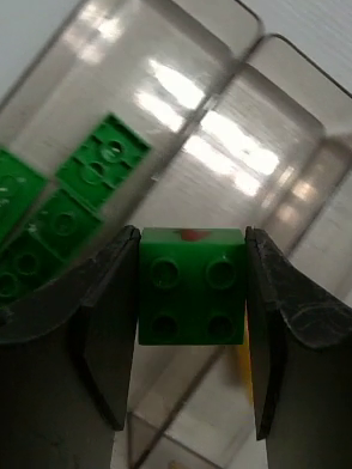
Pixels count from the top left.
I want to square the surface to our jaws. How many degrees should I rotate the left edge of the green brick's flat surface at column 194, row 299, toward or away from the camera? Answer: Turn it 4° away from the camera.
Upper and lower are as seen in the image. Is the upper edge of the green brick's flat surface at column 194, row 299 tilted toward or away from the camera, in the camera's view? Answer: Toward.
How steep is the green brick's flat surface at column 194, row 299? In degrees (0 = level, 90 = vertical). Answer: 10°.
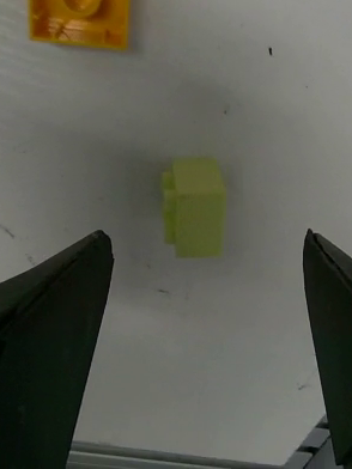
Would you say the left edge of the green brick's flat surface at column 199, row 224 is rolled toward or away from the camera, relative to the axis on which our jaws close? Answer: Toward.
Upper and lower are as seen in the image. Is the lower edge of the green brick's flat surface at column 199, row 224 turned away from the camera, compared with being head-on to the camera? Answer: Yes.
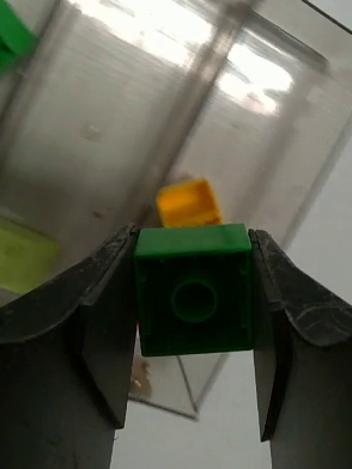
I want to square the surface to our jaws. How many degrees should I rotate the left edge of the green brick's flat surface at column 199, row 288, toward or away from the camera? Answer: Turn it 1° away from the camera.
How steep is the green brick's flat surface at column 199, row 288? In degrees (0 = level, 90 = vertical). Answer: 13°.
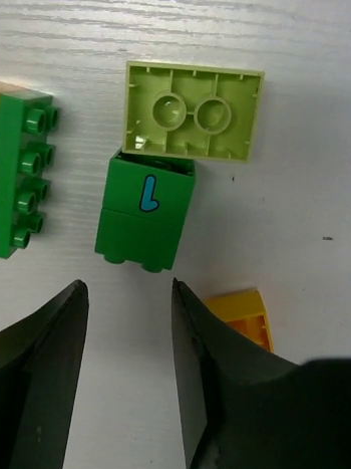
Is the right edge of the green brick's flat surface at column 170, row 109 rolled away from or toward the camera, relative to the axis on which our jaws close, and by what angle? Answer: 5° toward.
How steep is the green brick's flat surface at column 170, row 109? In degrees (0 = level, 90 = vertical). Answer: 1°.
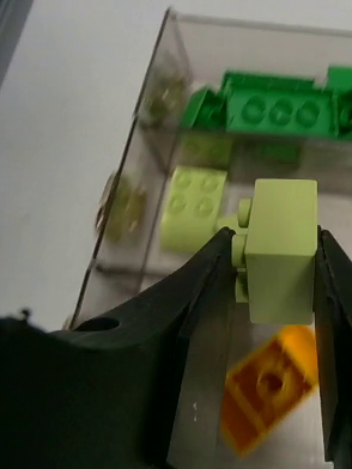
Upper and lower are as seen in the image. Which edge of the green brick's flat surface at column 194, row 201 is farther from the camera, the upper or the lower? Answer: Upper.
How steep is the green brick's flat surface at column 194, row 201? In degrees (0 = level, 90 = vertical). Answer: 4°.
